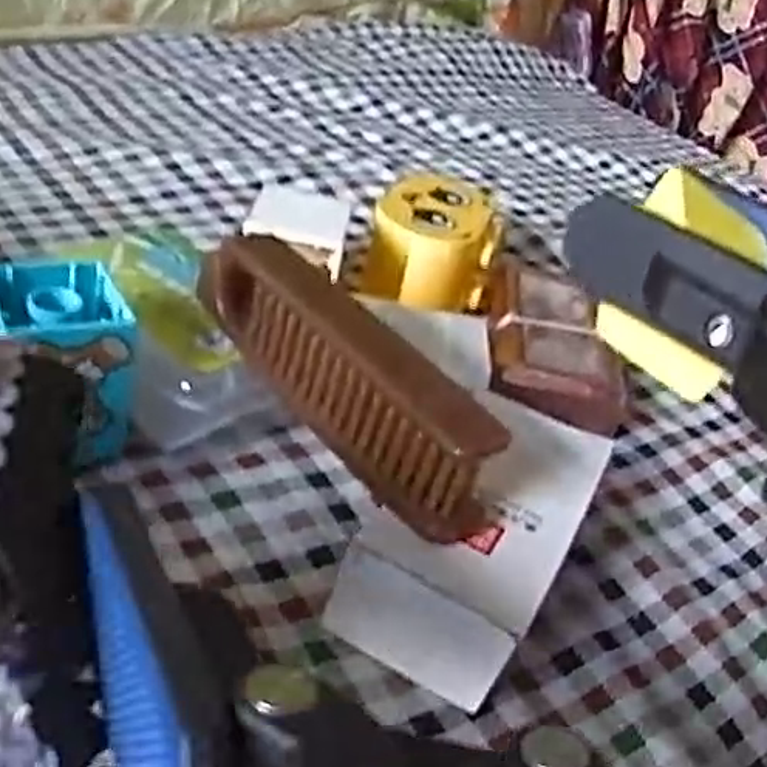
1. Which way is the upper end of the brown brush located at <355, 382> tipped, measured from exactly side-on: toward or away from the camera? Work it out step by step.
Ends: upper <215, 248>; lower <488, 521>
Axis, lower to upper (right, down, forward): x=-0.61, y=-0.57, z=0.55
Result: away from the camera
